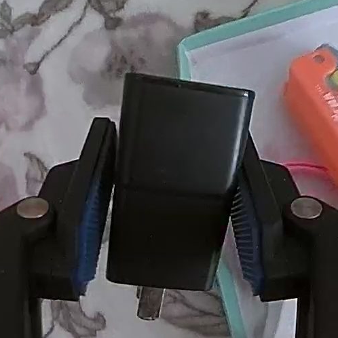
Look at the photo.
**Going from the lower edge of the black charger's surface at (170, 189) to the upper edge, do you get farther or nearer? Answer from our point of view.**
Nearer.

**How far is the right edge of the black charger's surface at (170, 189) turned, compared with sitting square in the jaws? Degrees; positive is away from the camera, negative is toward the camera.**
-5

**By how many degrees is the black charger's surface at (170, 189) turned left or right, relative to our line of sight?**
Left by 4 deg.

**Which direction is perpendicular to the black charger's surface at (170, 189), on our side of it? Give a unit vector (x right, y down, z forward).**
(-0.06, 0.28, -0.96)

